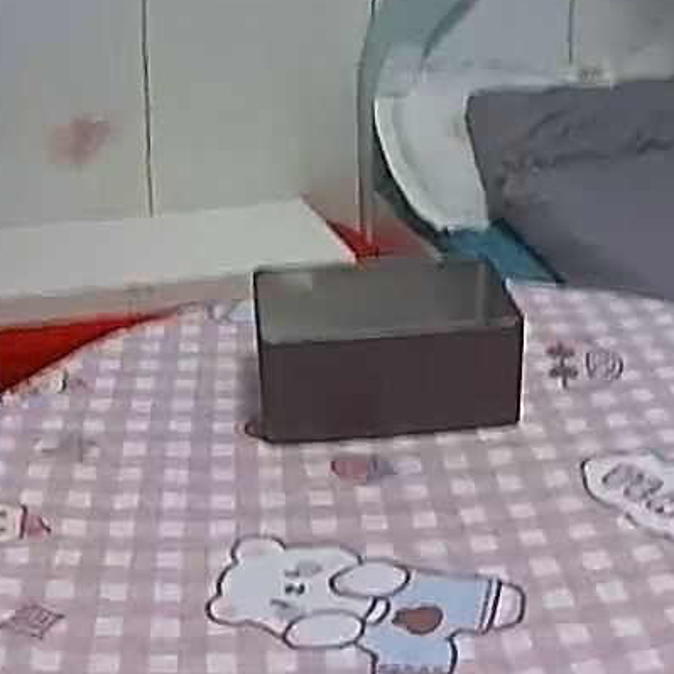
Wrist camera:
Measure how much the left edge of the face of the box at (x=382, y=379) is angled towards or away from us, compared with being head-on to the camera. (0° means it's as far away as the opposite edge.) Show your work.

Normal (right, down, forward): x=0.11, y=0.45, z=-0.89
Result: 10° towards

